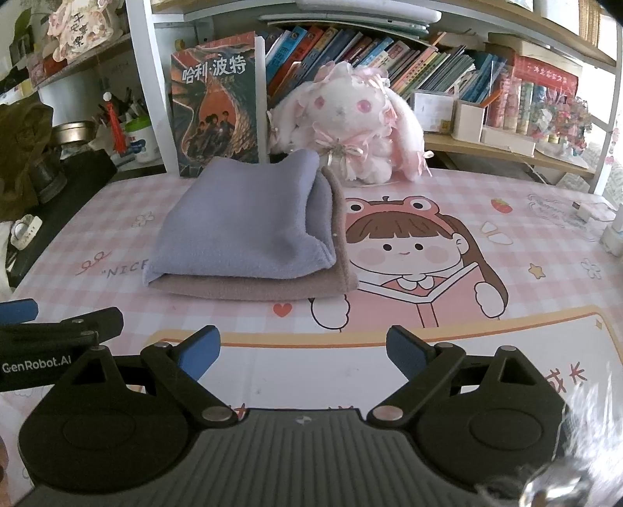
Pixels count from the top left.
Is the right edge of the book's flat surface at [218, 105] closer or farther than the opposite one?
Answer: Closer
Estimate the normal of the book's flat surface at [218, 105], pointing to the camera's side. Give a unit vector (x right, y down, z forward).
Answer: (-0.30, 0.44, -0.85)
